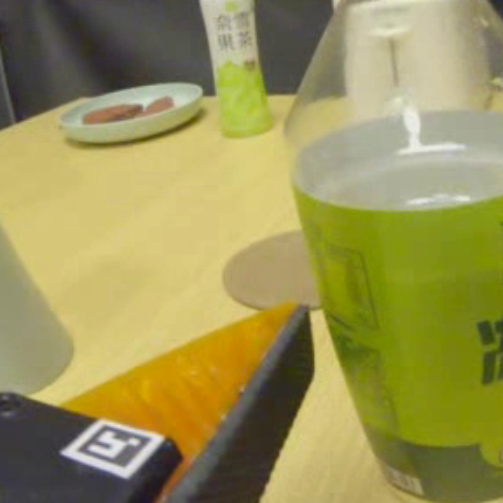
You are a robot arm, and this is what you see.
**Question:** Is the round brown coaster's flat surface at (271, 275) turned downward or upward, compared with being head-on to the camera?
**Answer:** Upward.

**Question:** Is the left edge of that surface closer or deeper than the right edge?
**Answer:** Deeper.

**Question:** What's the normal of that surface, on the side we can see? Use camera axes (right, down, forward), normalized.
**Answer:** (-0.20, -0.84, -0.51)

